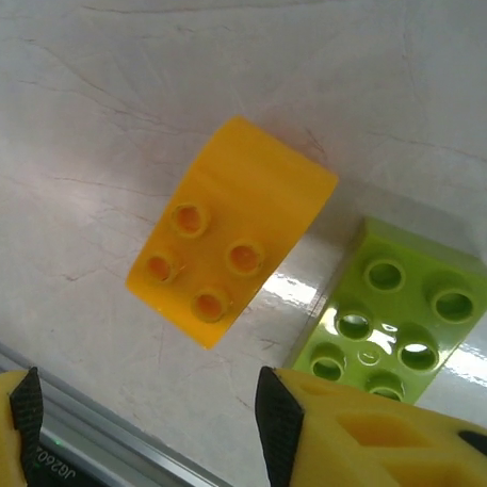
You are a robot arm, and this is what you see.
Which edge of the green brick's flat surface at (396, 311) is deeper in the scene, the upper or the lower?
The lower edge

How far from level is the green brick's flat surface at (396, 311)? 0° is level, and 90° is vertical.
2°

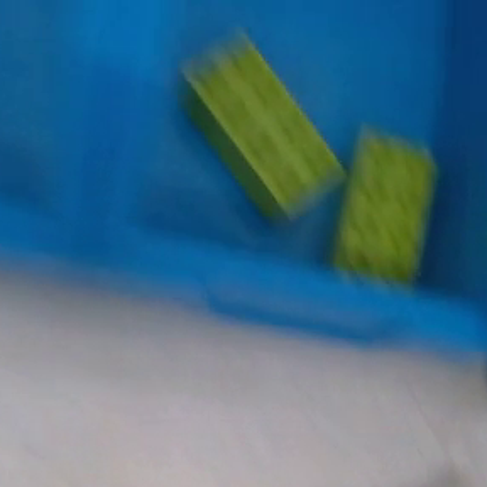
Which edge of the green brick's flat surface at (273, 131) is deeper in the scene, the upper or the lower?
The upper edge

